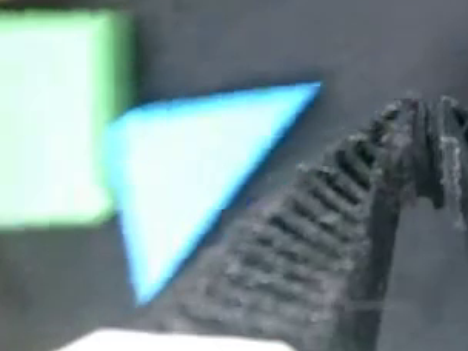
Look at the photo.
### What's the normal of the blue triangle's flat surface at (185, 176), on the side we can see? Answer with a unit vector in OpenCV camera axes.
x=-0.29, y=0.31, z=-0.91

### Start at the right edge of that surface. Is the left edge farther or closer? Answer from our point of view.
Farther

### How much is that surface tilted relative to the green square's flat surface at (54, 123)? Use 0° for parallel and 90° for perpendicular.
7°

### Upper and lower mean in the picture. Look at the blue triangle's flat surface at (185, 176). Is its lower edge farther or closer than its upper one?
Farther

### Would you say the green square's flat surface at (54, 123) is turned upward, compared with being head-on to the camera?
No

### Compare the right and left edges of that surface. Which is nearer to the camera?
Right

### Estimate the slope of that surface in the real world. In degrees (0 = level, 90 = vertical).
4°

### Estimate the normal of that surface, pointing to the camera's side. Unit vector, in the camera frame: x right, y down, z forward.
x=-0.37, y=0.22, z=-0.90

